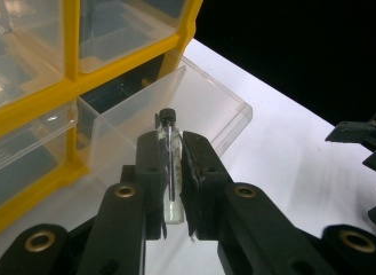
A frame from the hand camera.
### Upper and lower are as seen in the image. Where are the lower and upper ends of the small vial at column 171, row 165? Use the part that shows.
column 175, row 224 and column 167, row 109

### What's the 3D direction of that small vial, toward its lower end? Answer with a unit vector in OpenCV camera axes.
(0.10, 0.91, -0.41)

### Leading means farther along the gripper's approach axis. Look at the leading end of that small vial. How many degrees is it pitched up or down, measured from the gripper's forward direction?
Up by 47 degrees.

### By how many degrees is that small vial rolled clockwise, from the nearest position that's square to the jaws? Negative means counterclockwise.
-2

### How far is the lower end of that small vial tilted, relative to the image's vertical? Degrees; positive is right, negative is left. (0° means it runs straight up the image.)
4

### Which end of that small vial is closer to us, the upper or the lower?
The lower end.

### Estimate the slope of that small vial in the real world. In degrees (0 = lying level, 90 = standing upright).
13 degrees.

